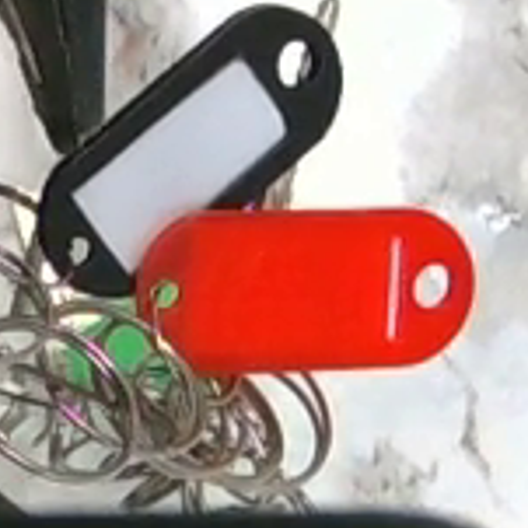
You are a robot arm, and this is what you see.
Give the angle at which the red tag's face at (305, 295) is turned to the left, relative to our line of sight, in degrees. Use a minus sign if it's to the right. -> -24
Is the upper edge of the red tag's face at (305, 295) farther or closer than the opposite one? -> Closer
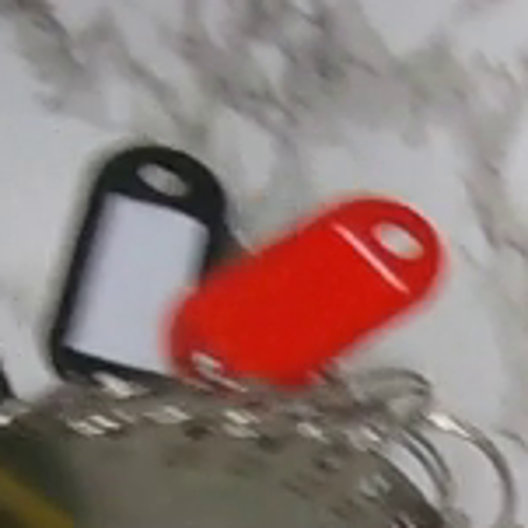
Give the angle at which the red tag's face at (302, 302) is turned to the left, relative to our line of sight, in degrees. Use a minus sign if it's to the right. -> -9
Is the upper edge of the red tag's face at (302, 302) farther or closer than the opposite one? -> Farther
